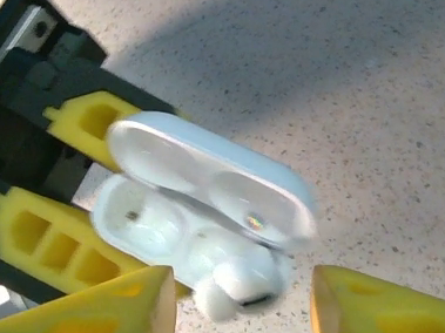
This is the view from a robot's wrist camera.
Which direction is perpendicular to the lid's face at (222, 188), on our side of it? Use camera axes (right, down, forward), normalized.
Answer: [-0.42, 0.61, -0.67]
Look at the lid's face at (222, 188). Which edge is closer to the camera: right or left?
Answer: Right.
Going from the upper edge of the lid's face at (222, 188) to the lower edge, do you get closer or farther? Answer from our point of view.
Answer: Farther.
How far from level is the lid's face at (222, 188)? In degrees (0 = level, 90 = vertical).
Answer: 51°.
